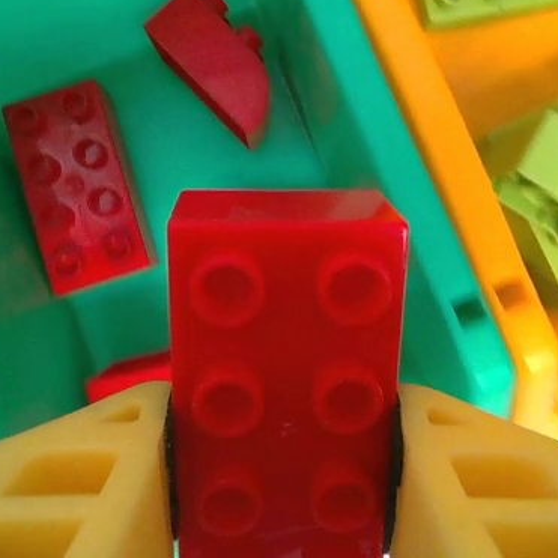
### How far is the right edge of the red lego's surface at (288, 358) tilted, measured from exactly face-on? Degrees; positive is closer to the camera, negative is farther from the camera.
-3

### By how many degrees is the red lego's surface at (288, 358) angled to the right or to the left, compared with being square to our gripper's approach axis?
to the right by 2°

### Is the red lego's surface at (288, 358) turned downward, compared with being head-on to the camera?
yes

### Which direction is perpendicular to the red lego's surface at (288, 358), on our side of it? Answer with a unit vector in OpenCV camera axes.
[0.03, 0.30, -0.95]

